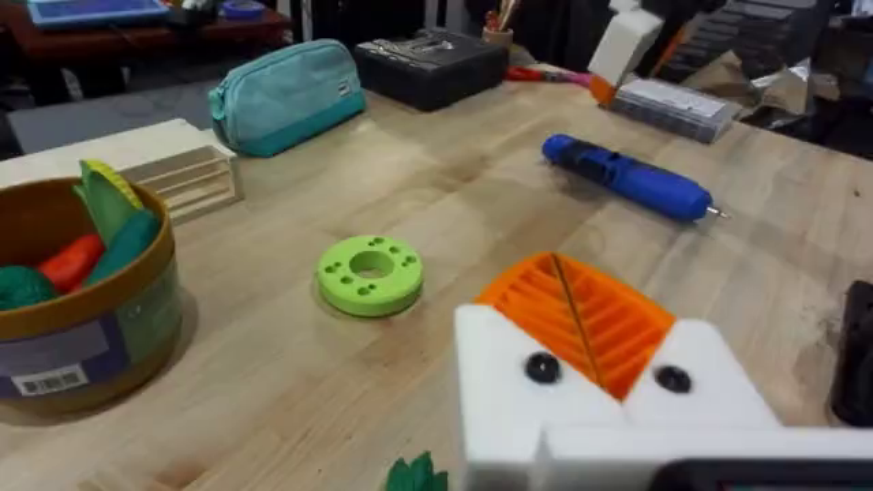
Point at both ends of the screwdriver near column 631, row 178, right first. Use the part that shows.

column 728, row 218 and column 544, row 141

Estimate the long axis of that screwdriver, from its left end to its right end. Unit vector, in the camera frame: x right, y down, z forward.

(0.69, 0.46, -0.56)

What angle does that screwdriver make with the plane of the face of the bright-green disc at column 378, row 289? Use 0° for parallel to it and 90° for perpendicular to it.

2 degrees.

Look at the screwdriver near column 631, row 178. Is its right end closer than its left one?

Yes.

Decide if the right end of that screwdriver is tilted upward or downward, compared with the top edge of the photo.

Down.

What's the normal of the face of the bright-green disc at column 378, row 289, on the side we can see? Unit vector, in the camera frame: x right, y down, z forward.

(0.09, -0.80, -0.60)

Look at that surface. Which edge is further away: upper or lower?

Upper.

